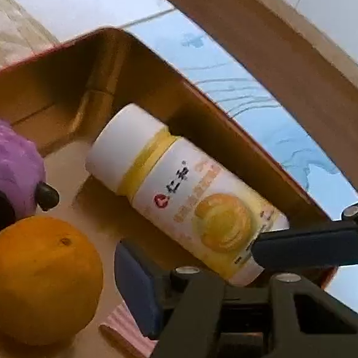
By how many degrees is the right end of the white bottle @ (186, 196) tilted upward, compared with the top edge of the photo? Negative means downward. -39
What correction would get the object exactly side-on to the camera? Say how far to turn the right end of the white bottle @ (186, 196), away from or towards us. Turn it 2° away from us
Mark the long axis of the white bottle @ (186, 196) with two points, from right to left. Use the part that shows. (268, 263) and (102, 129)
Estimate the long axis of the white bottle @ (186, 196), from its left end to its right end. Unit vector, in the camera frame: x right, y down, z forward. x=0.79, y=0.61, z=-0.08
